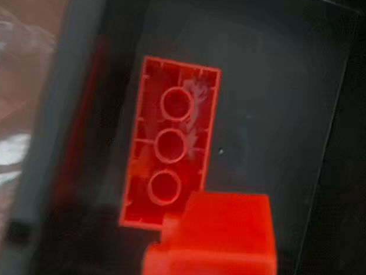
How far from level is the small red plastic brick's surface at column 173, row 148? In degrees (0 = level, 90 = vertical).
1°
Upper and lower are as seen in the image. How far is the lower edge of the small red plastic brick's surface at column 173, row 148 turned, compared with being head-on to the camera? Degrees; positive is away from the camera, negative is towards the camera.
2
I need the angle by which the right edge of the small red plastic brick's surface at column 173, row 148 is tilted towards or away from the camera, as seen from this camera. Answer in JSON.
{"direction": "none", "degrees": 0}
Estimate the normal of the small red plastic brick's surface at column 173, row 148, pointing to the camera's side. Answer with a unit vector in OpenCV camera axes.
(0.03, 0.00, -1.00)
